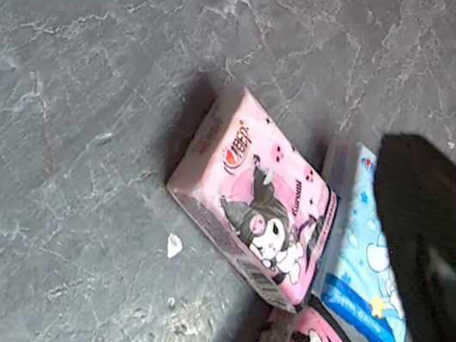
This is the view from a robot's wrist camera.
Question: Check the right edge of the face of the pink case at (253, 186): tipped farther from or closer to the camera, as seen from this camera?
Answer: Farther.

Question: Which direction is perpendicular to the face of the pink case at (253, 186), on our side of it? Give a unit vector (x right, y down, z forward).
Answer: [0.59, 0.00, -0.80]

